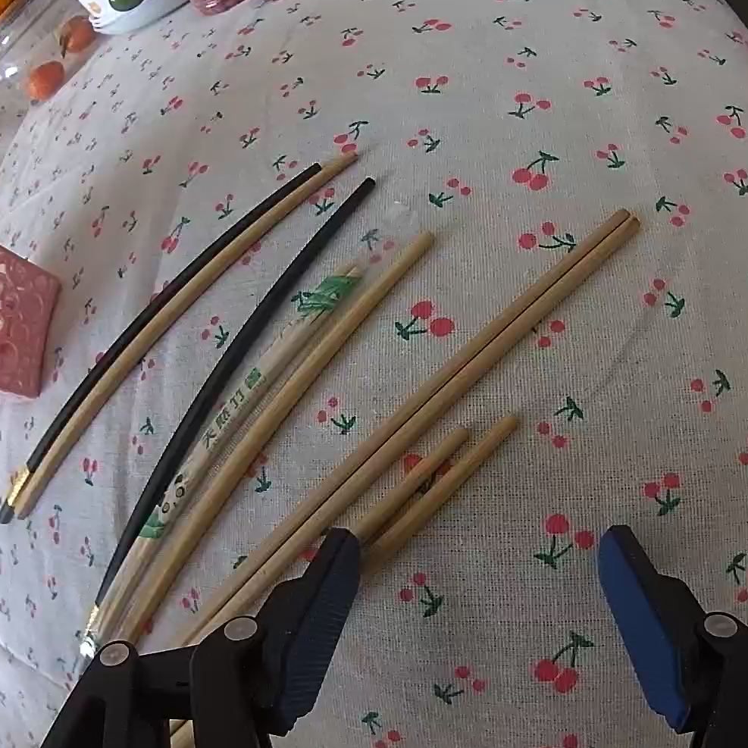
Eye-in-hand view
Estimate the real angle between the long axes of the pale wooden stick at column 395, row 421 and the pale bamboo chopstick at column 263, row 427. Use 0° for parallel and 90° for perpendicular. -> 6 deg
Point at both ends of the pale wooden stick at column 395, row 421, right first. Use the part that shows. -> column 628, row 211 and column 177, row 643
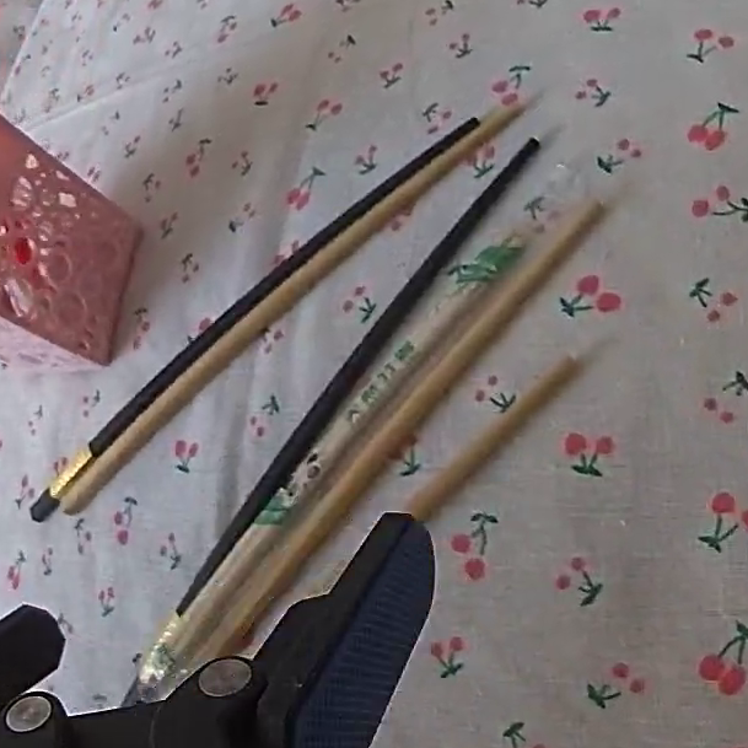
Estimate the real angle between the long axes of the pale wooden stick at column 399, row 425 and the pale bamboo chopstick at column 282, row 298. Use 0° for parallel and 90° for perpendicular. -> 12 deg
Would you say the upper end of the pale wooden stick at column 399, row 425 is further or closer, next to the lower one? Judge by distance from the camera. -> closer
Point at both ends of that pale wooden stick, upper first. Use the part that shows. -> column 599, row 201 and column 214, row 656
